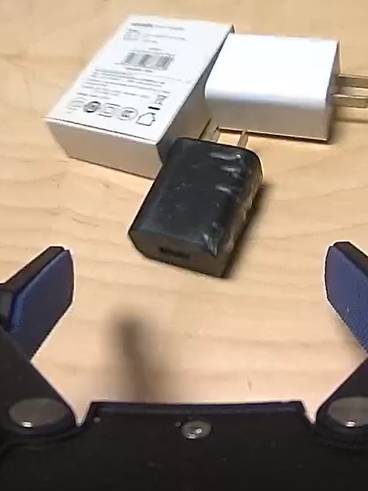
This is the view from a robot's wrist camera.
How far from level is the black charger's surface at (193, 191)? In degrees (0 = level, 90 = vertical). 3°
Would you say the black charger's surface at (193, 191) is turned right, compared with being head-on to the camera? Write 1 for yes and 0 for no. 0
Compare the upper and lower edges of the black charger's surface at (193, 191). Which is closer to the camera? Lower
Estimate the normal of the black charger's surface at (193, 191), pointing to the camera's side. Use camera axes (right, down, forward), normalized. (-0.20, -0.48, -0.86)
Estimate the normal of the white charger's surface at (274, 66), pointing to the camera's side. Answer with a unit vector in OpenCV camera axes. (-0.24, -0.46, -0.85)
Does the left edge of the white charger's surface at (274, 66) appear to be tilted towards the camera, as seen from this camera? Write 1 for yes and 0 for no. 0
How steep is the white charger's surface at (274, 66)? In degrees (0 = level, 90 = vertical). 3°
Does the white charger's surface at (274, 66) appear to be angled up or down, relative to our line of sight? Up
